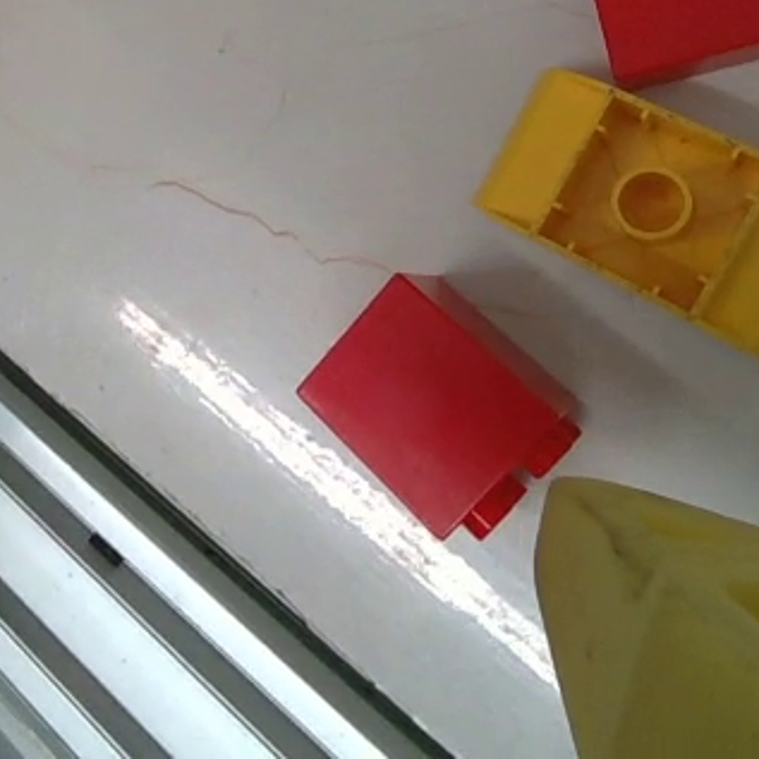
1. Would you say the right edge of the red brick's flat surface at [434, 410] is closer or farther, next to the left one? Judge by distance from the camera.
closer
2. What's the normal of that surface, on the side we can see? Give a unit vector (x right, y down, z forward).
(-0.29, 0.08, -0.95)
